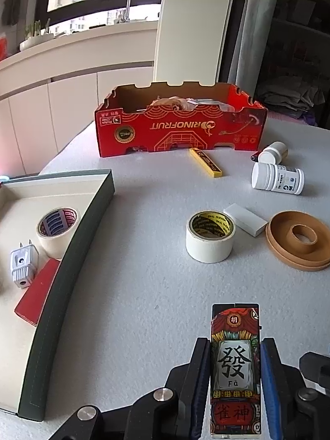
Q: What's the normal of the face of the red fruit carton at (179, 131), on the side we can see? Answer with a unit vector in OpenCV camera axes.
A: (0.08, 0.66, -0.75)
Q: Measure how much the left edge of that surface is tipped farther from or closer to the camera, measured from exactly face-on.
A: closer to the camera by 5°
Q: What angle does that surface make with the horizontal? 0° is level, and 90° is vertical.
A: 88°
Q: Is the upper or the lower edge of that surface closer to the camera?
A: the upper edge
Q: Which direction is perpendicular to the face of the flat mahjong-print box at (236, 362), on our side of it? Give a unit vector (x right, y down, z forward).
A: (-0.25, -0.69, -0.68)
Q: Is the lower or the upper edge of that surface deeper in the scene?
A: the upper edge
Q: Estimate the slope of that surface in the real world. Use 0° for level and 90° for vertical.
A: 13°
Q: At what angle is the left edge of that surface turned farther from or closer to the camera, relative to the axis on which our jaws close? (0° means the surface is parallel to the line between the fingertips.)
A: farther from the camera by 3°
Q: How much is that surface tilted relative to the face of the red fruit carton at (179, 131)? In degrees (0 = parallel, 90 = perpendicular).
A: 88°
